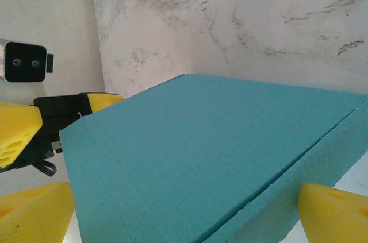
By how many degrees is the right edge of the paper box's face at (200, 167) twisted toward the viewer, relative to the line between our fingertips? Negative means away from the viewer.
15

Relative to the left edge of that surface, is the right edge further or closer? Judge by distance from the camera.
closer

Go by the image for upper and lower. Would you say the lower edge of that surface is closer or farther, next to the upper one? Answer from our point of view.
closer

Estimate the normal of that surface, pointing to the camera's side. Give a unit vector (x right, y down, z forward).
[-0.26, -0.87, -0.43]

